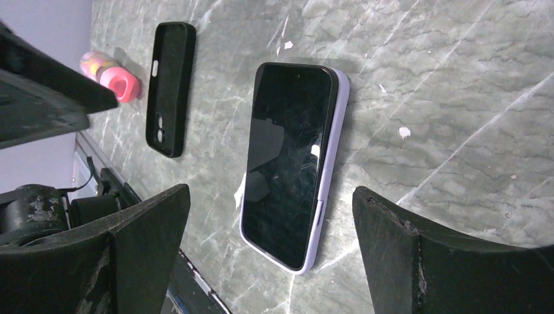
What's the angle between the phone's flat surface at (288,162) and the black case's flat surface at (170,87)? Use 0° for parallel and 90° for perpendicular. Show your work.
Normal (right, down, forward): (-0.67, 0.09, -0.73)
Other normal: (-0.68, 0.04, -0.73)
Result: 3°.

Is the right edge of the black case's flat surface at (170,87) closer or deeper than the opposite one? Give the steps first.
Normal (right, down, forward): (-0.68, 0.04, -0.73)
Result: Closer.

